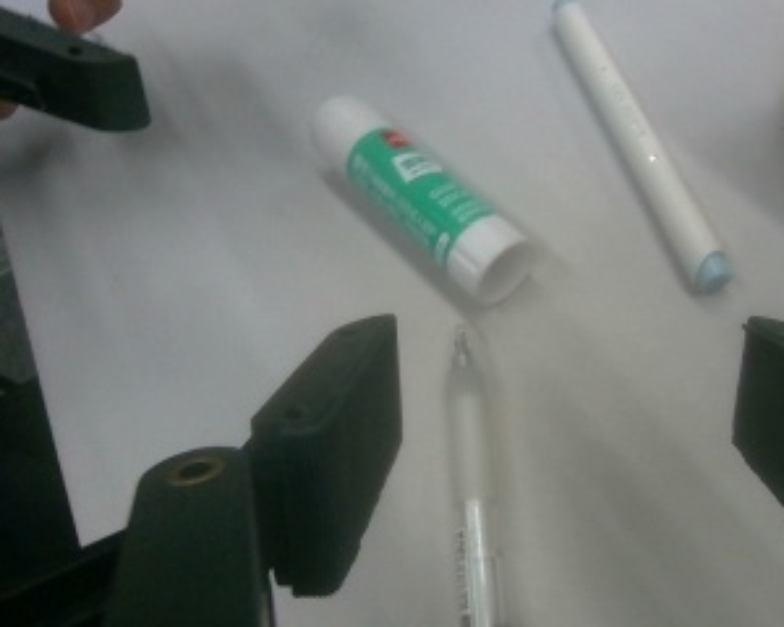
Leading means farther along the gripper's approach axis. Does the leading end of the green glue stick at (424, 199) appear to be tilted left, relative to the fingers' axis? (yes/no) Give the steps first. Ends: left (321, 106); right (517, 282)
Axis, right to left (right, down, forward): (-0.57, -0.62, 0.54)
Fingers: (0.20, -0.31, 0.93)
Result: yes
